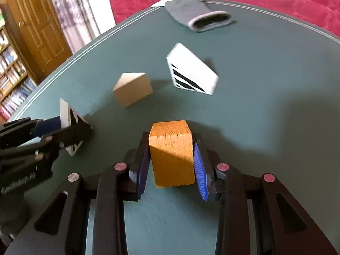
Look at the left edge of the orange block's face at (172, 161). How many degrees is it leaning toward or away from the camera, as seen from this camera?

0 degrees

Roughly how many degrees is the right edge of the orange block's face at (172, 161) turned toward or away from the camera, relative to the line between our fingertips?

toward the camera by 1 degree

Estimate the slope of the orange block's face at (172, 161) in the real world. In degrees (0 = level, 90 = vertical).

45 degrees

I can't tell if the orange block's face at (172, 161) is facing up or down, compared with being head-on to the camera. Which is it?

down

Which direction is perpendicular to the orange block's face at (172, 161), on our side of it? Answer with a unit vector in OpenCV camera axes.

[-0.02, 0.25, -0.97]

